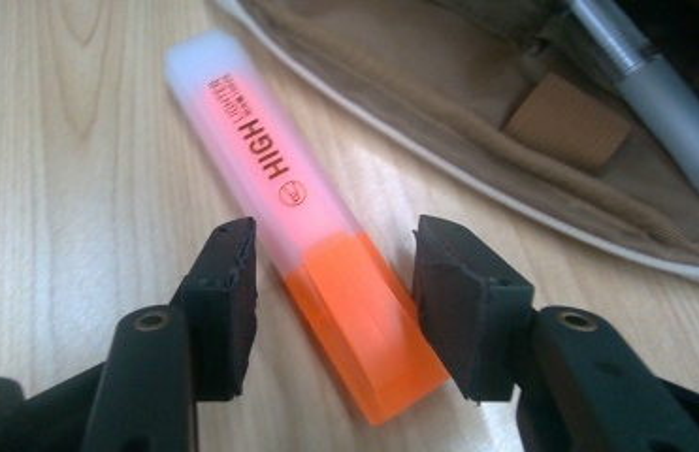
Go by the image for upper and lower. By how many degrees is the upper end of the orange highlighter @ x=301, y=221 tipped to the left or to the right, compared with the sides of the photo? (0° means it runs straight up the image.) to the left by 32°
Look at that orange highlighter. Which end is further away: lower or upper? the upper end
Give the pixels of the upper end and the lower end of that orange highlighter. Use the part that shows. x=187, y=38 and x=414, y=403
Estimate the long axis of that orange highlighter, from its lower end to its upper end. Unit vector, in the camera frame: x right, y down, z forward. (-0.53, -0.80, 0.28)
